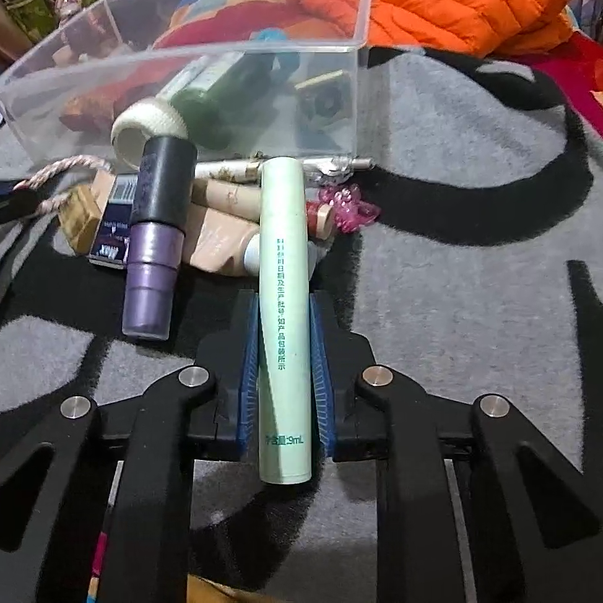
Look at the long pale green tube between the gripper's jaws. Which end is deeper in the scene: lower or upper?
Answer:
The upper end
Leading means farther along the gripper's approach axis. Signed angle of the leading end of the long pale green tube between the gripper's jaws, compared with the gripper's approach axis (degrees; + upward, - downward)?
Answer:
47
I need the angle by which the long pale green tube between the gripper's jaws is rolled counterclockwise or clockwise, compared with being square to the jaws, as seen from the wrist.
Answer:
0 deg
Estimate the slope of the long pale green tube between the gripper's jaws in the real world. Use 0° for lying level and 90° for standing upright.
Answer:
15 deg
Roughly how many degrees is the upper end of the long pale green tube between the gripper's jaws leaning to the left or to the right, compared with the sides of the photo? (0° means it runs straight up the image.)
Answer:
0 deg
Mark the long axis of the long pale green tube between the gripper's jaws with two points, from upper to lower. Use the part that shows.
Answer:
column 282, row 157 and column 283, row 484
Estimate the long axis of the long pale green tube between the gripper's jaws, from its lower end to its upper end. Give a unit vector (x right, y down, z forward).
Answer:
[-0.02, -0.97, 0.24]
